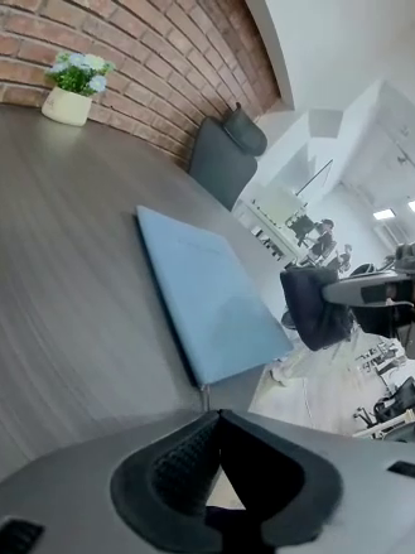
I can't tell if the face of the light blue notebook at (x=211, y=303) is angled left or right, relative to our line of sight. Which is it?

right

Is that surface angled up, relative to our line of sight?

yes

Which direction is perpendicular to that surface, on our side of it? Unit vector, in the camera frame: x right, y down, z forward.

[0.57, -0.67, -0.48]

